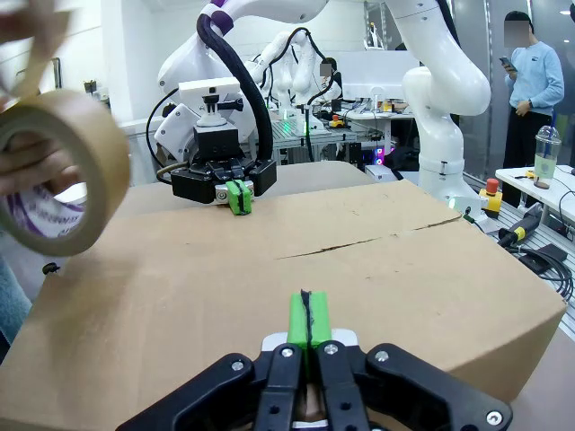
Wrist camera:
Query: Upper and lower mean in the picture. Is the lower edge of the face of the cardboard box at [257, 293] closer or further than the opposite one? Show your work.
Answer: Normal (right, down, forward): x=-0.05, y=-0.92, z=-0.40
Result: closer
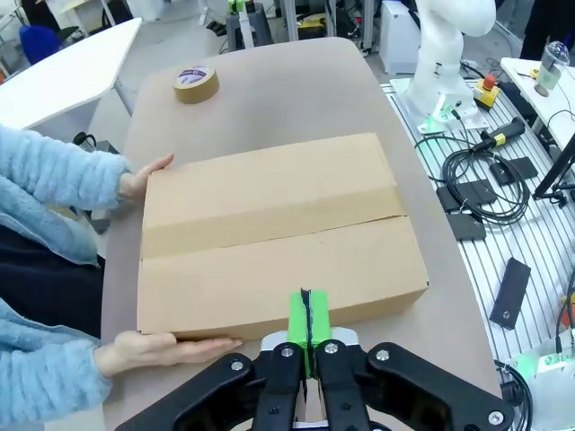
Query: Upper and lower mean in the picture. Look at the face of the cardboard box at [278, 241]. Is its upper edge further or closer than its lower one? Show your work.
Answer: Normal (right, down, forward): x=-0.09, y=-0.50, z=-0.86
Result: further
